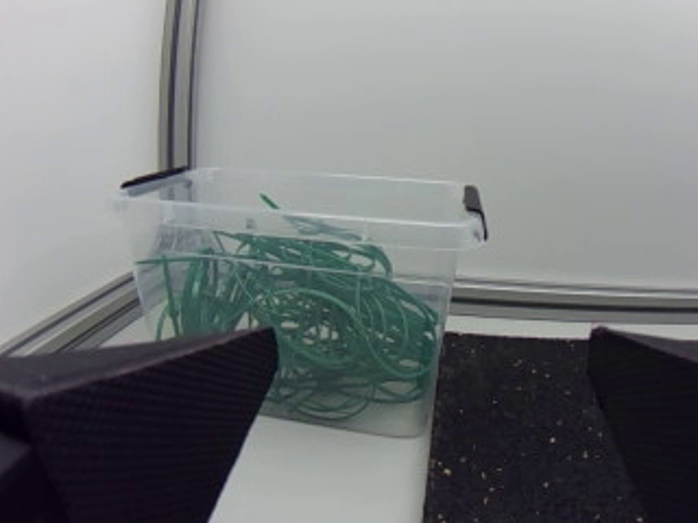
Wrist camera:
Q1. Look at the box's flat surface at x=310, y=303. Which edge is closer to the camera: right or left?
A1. The right edge.

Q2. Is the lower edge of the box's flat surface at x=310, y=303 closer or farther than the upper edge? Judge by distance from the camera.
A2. Farther.

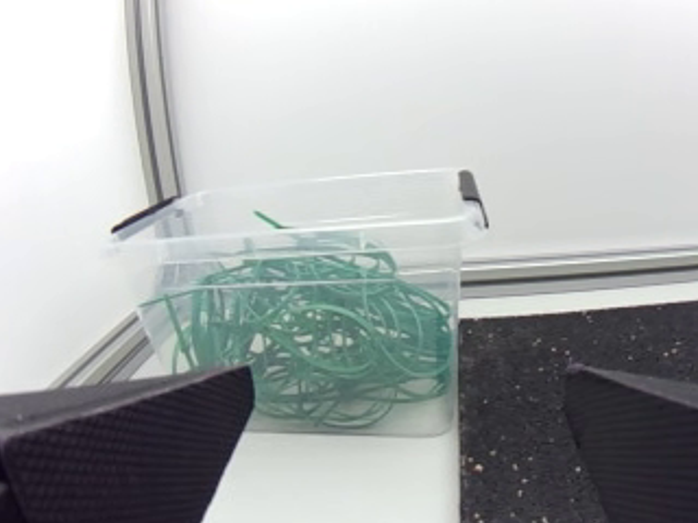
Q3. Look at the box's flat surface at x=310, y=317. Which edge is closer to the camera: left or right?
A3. The right edge.

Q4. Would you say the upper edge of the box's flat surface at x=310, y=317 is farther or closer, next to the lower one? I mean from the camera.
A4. Closer.

